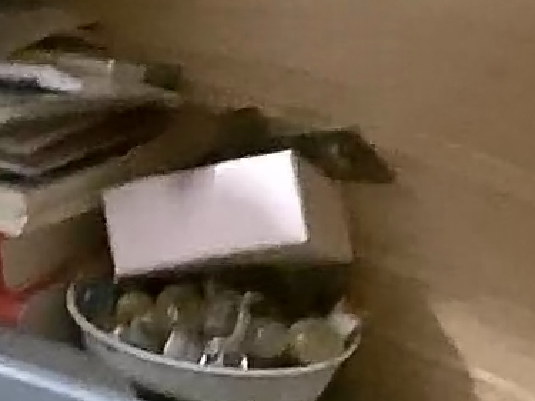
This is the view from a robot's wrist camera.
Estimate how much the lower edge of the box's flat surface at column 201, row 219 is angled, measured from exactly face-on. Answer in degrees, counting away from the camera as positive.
-1
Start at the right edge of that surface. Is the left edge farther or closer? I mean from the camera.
Farther
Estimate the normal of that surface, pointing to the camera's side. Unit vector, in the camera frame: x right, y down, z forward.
x=-0.31, y=-0.04, z=-0.95
